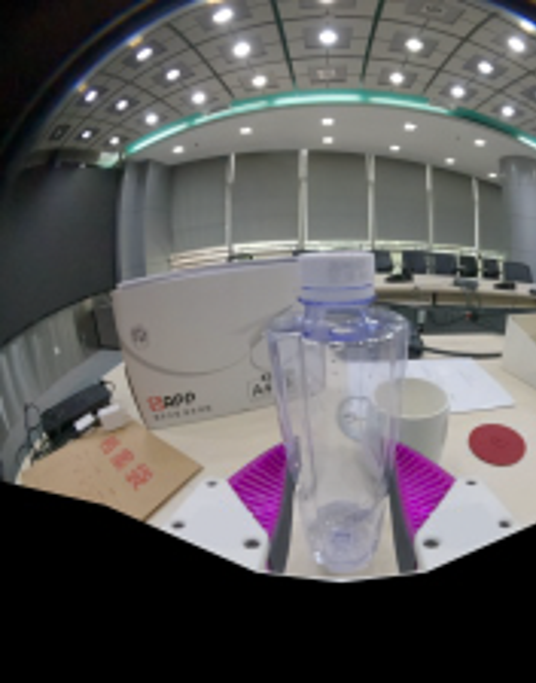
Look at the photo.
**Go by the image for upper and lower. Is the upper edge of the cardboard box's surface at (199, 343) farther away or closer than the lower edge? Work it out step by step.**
Normal (right, down, forward): (0.23, 0.30, -0.93)
Result: Closer.

